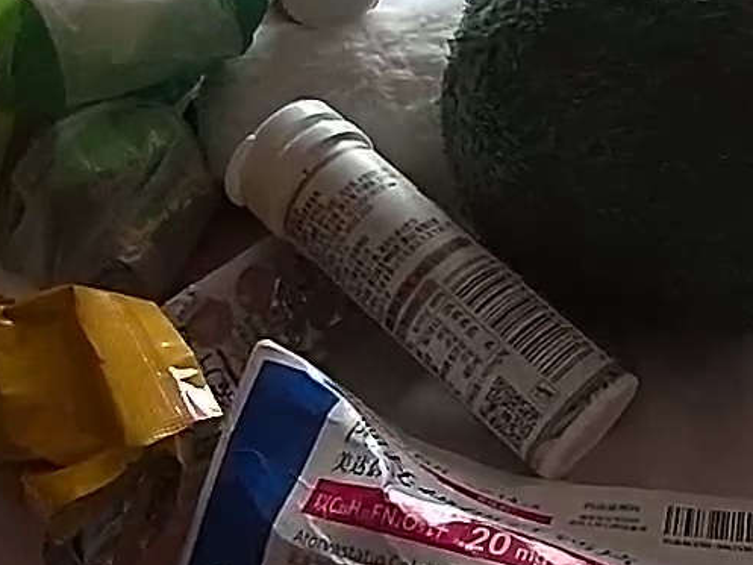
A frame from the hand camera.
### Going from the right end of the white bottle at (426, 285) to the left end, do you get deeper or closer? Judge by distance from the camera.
deeper

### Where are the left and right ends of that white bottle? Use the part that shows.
(254, 127) and (599, 442)

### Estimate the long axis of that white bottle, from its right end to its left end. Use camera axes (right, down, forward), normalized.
x=-0.66, y=-0.62, z=0.42

